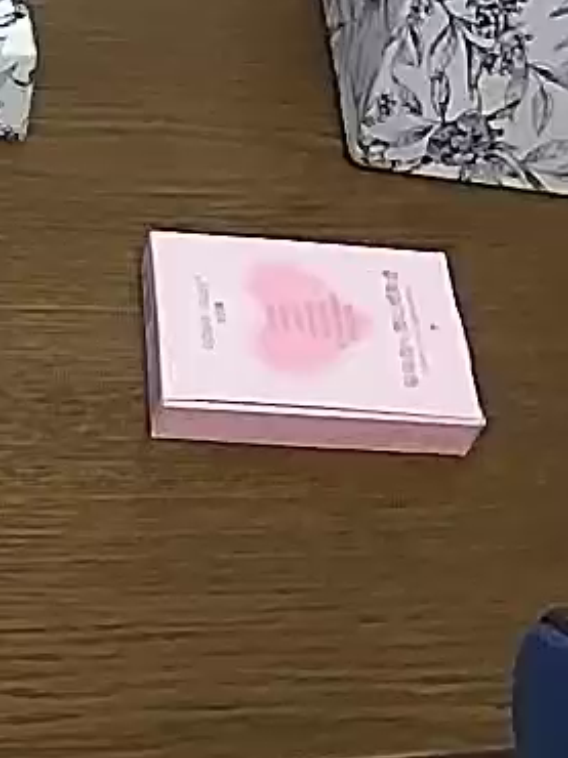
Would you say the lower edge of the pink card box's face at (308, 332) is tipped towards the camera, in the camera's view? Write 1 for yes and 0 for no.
1
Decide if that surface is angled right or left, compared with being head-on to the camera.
right
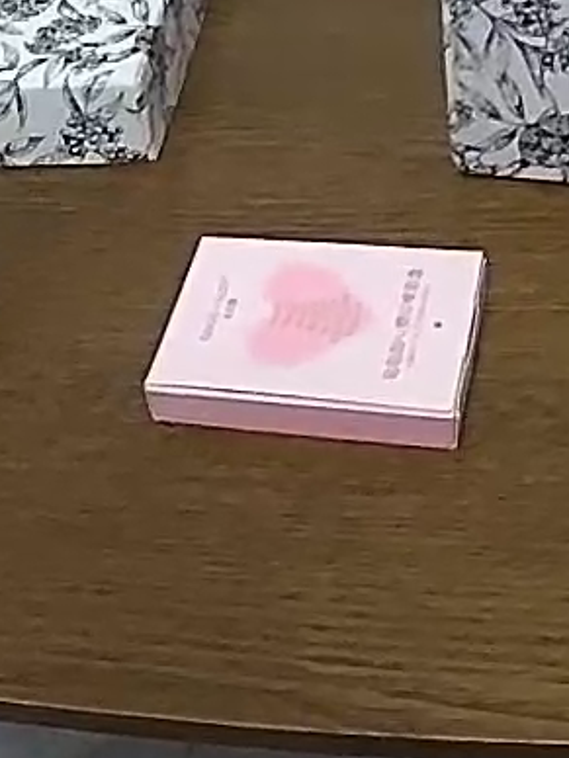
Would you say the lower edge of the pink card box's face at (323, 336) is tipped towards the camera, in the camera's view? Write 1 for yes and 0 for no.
1
